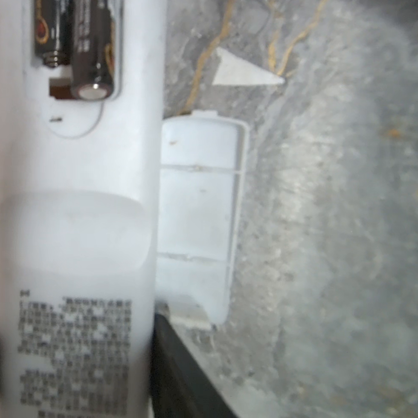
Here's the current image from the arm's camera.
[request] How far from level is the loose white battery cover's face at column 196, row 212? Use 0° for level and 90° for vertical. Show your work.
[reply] Normal (right, down, forward): x=0.22, y=0.23, z=-0.95
Up: x=0.23, y=0.22, z=-0.95
Result: 1 degree
